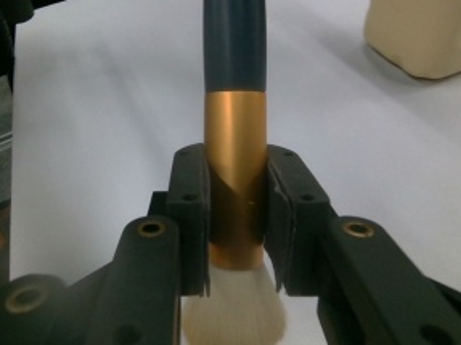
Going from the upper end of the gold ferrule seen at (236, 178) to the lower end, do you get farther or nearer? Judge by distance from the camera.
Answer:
Farther
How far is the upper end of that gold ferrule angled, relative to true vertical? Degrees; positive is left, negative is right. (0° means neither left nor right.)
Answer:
-8
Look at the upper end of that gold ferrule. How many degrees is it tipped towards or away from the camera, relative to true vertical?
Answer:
32° away
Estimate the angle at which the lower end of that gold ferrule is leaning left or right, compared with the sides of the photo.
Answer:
2° right
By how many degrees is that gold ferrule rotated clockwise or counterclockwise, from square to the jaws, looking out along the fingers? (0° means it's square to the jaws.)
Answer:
4° counterclockwise
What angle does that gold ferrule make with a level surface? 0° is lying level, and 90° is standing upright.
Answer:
58°
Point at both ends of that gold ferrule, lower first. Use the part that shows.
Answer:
(240, 268) and (233, 91)
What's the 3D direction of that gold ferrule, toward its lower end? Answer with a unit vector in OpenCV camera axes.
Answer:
x=0.04, y=0.93, z=0.36
